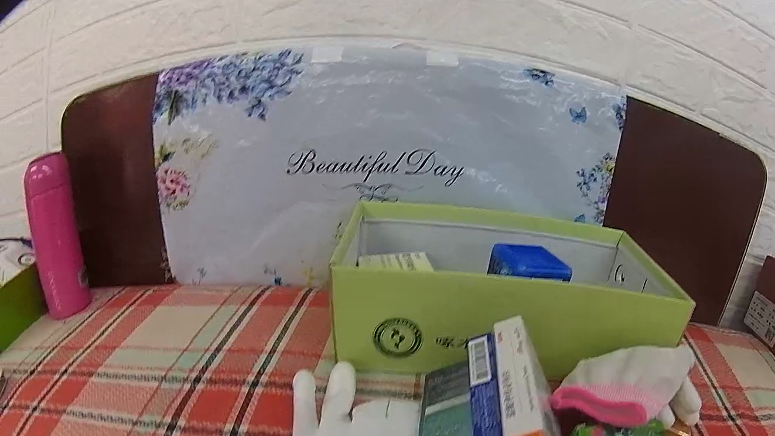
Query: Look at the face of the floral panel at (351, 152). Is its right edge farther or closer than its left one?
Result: closer
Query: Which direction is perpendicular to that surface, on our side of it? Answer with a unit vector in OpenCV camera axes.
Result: x=-0.07, y=0.26, z=-0.96
